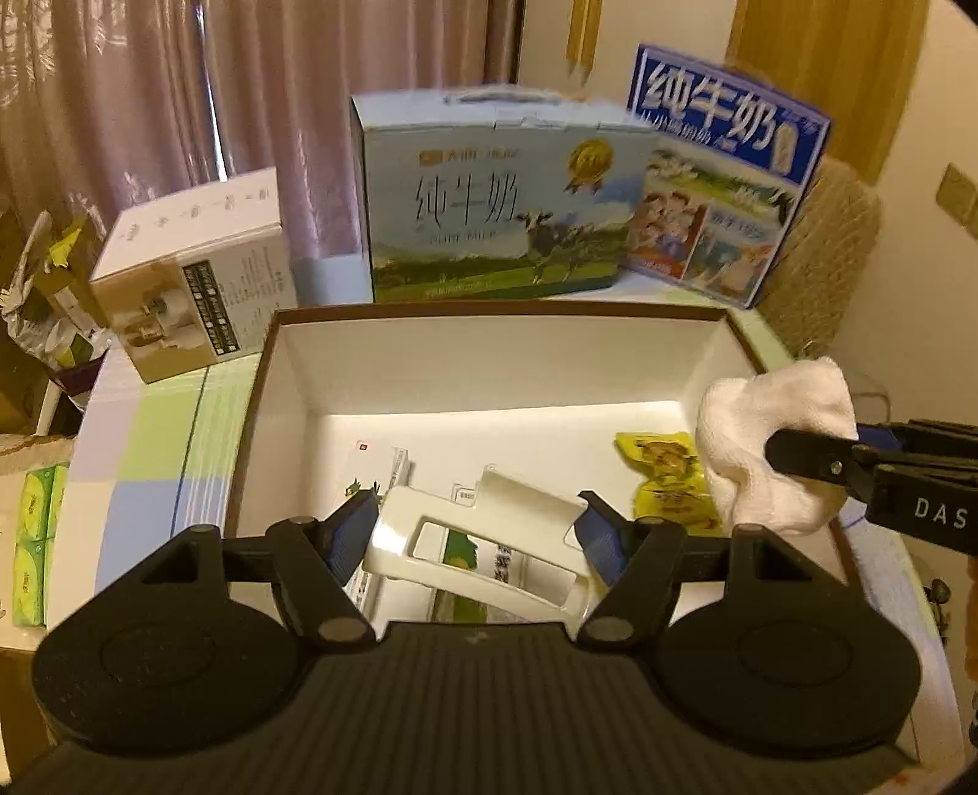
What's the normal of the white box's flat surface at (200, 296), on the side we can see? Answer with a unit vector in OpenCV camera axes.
[0.40, 0.74, -0.54]
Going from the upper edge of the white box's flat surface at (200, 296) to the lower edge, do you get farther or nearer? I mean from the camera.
Farther.
